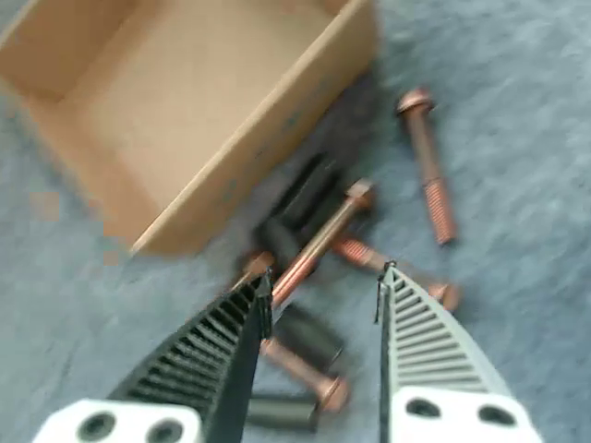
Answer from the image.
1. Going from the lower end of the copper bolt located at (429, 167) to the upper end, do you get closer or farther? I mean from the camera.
Farther
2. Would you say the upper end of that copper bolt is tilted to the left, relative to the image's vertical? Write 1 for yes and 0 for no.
1
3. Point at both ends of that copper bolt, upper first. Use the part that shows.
(410, 90) and (447, 243)
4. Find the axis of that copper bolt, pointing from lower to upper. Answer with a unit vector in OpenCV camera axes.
(-0.20, -0.97, 0.12)
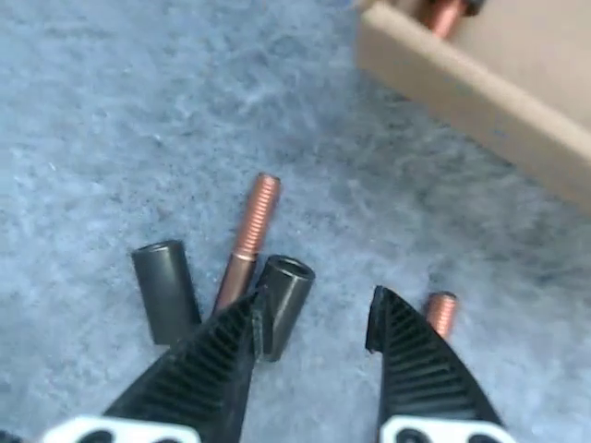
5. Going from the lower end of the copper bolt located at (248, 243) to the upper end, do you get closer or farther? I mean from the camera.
Closer
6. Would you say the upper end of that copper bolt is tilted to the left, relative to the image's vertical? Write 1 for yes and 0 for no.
0
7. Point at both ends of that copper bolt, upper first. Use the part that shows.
(271, 175) and (223, 314)
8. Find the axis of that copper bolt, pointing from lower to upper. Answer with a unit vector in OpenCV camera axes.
(0.33, -0.94, -0.11)
